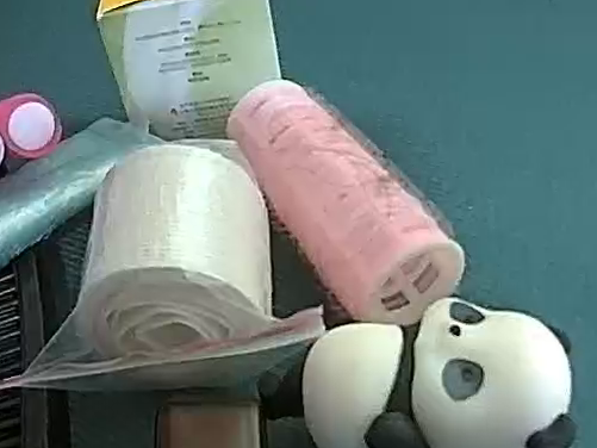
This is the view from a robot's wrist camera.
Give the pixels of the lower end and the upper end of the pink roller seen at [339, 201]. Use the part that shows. [427, 313] and [248, 91]
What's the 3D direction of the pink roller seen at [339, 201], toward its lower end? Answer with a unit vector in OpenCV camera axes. x=0.45, y=0.62, z=-0.64
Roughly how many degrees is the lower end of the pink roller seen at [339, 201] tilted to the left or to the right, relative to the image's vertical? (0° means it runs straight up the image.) To the right by 39°
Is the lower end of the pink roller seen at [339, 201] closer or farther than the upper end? Closer
